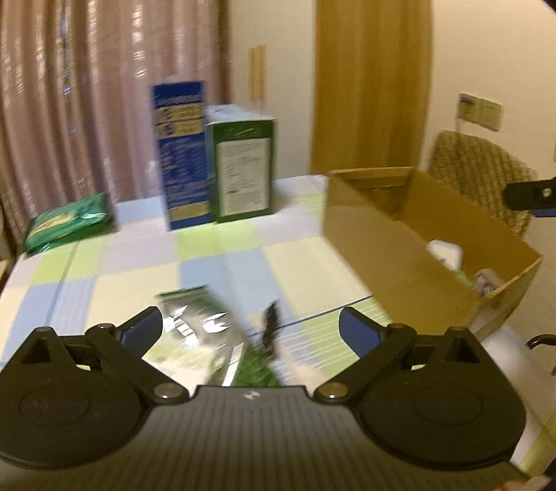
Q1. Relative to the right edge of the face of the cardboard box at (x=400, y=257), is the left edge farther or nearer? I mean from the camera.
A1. Farther.

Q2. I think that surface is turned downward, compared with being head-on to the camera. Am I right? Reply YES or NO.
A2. YES

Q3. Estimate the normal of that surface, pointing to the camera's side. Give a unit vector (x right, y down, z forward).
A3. (-0.94, 0.19, -0.28)

